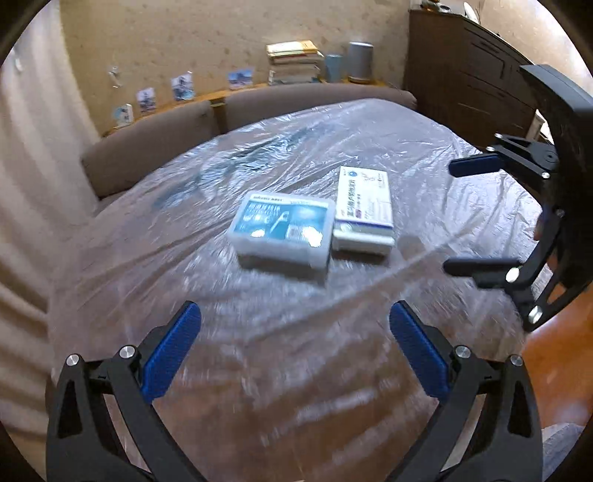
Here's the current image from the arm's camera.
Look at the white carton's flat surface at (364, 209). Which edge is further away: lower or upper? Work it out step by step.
Normal (right, down, forward): (-0.05, -0.57, -0.82)
Result: the upper edge
